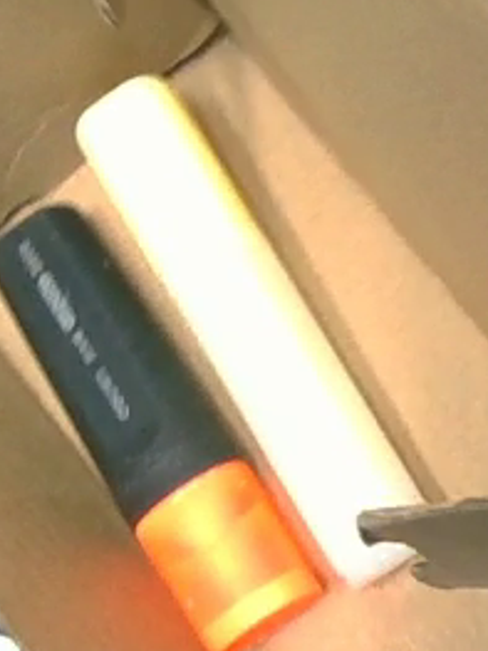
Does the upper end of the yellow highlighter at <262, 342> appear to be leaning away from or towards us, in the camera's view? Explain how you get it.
Ends: upper <105, 91>; lower <402, 564>
Axis, lower to upper (right, down, forward): x=-0.47, y=-0.81, z=0.35
Result: away from us
